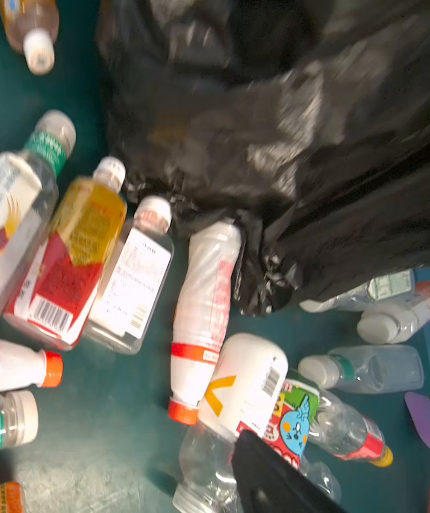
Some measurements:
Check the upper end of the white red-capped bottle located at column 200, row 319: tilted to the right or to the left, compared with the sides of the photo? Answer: right
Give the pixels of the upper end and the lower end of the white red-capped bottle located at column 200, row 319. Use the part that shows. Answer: column 216, row 220 and column 182, row 423
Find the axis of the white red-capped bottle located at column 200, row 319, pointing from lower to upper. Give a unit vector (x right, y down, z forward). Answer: [0.15, -0.96, 0.24]
